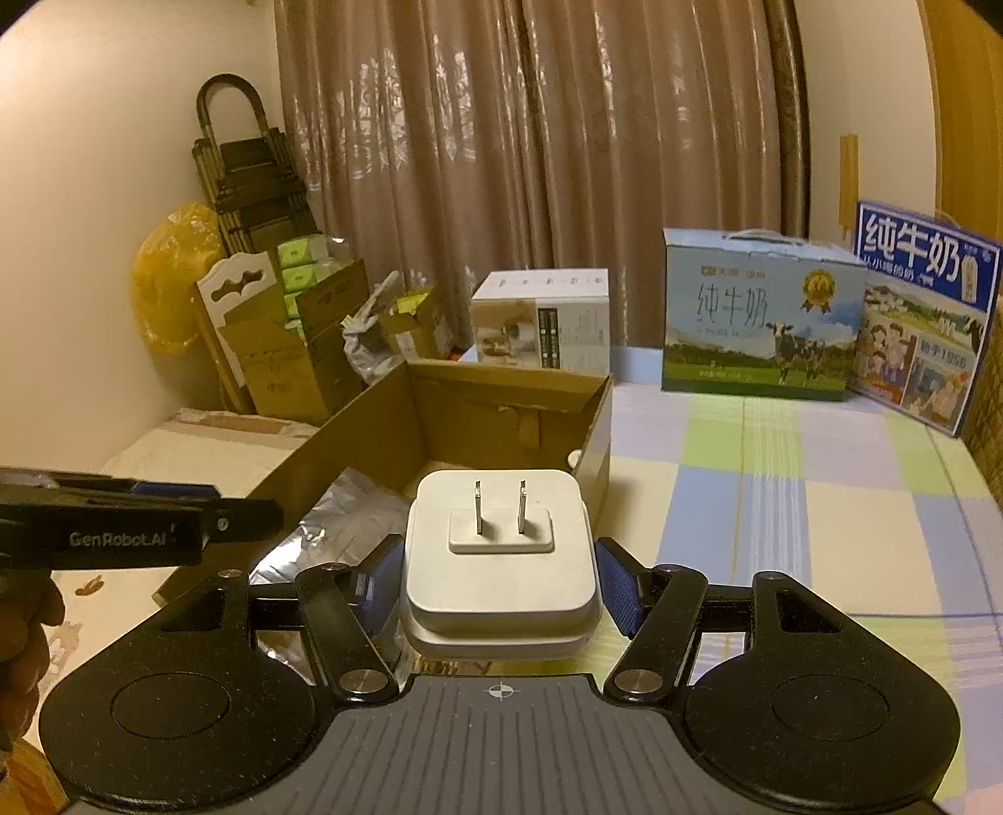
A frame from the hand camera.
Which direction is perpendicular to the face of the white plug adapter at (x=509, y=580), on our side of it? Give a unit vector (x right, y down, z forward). (-0.03, -0.85, -0.53)
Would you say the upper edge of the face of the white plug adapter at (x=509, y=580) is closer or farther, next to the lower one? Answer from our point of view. farther
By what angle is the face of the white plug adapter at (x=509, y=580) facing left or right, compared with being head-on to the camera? left by 1 deg
